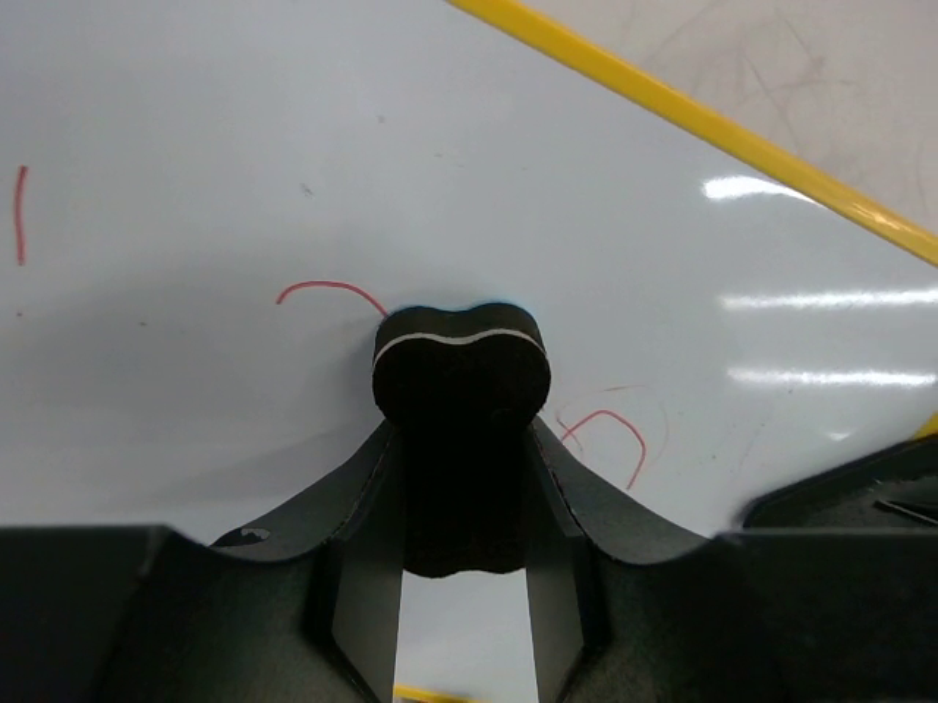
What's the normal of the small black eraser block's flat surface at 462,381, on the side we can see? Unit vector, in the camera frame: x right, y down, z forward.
x=0.06, y=0.30, z=-0.95
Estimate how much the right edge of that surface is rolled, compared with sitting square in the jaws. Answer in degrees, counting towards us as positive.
-4
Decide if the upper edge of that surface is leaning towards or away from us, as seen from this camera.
Towards
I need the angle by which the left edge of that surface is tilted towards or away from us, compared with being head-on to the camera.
3 deg towards
